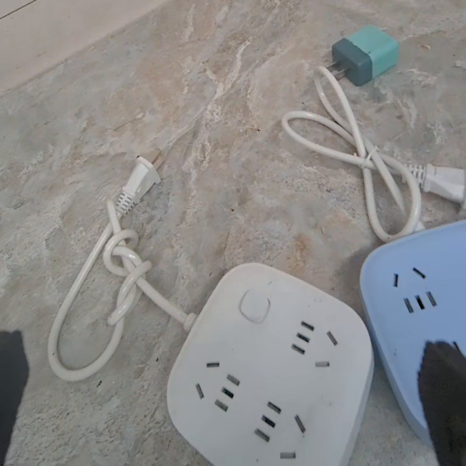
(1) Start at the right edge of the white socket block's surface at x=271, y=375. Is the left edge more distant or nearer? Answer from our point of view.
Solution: more distant
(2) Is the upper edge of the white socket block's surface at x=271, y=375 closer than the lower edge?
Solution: no
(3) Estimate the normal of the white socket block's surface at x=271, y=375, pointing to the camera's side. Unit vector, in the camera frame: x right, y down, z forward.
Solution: x=-0.25, y=-0.49, z=-0.83
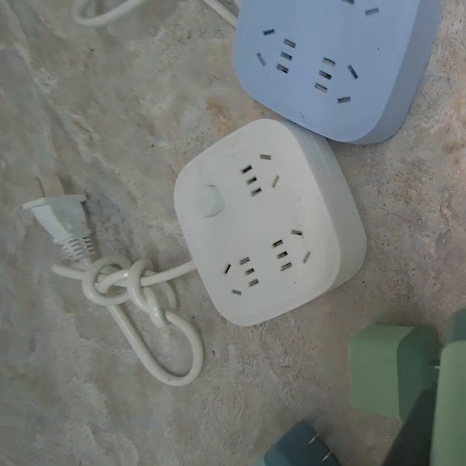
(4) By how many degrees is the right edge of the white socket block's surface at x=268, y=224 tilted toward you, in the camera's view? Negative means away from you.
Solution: 44
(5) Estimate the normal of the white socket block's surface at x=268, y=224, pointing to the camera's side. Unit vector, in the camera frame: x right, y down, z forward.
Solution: x=-0.73, y=0.17, z=-0.67
